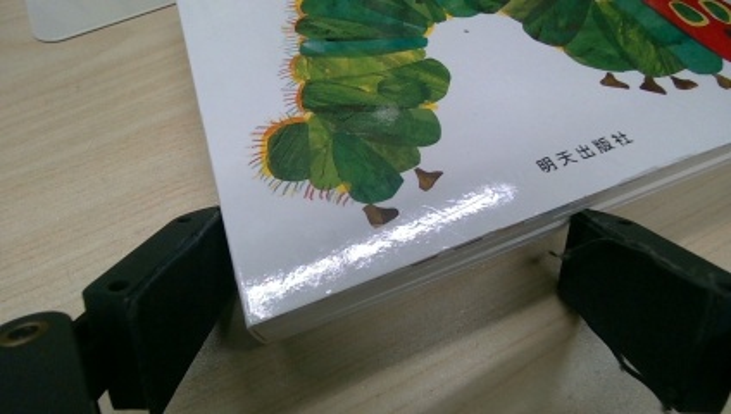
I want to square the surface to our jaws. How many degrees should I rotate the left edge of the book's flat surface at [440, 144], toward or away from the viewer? Turn it toward the viewer by 1 degree.
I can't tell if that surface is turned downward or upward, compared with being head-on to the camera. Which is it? Up.
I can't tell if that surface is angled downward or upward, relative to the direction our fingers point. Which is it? Up.
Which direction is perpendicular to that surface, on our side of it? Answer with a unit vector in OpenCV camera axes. (-0.02, -0.43, -0.90)
